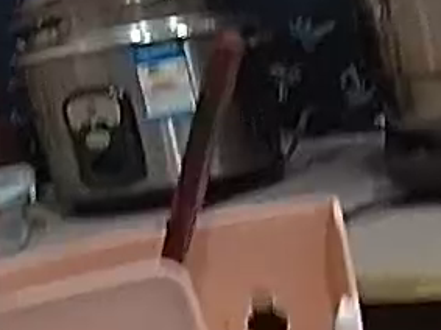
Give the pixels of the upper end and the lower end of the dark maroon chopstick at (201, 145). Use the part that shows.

(232, 30) and (172, 261)

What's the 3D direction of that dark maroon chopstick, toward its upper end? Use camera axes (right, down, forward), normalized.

[0.24, -0.95, -0.21]

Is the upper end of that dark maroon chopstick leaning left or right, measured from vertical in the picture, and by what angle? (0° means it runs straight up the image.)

15 degrees right

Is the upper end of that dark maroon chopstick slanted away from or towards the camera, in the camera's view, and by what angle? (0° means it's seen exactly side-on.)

11 degrees towards

